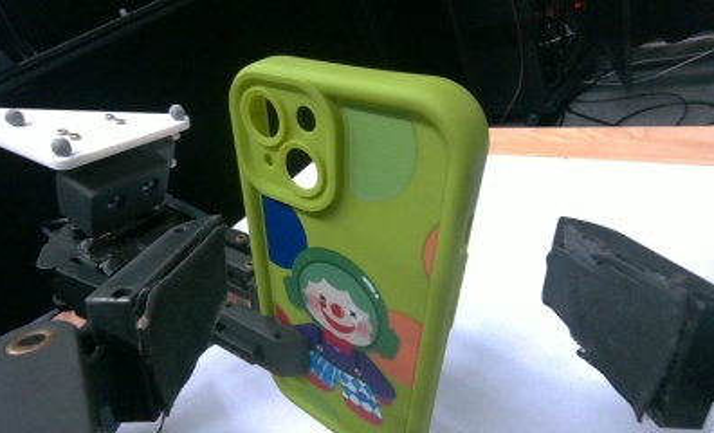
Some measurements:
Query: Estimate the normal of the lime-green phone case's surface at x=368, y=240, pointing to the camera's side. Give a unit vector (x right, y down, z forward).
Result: (-0.56, 0.41, -0.72)
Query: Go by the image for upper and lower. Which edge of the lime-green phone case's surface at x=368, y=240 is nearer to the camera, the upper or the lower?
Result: Upper
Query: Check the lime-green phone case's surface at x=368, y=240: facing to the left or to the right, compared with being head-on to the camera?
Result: Left
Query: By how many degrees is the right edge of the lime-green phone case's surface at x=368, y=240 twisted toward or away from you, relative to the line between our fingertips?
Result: 36° toward
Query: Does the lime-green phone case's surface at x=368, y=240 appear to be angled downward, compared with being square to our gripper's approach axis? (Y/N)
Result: Y
